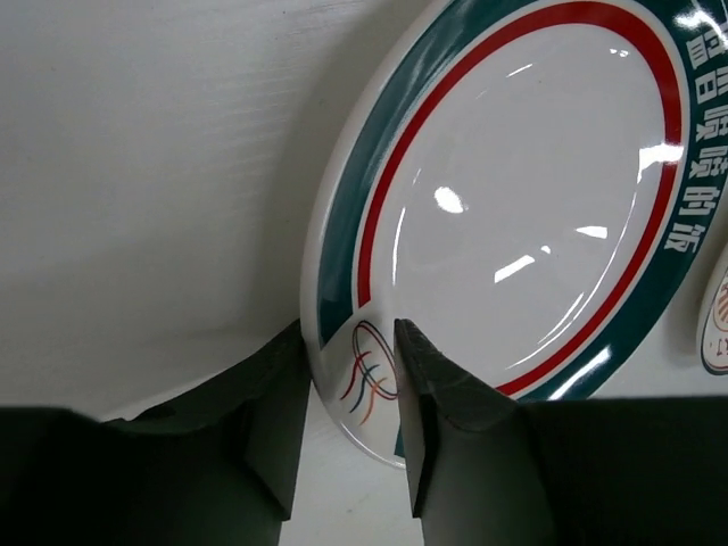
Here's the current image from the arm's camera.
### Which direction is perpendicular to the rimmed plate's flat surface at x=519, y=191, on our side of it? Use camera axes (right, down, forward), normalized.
[0.43, 0.43, -0.79]

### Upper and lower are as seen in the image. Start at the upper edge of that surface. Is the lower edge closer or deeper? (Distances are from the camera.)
Deeper.

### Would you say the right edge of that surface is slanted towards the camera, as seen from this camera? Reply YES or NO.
NO

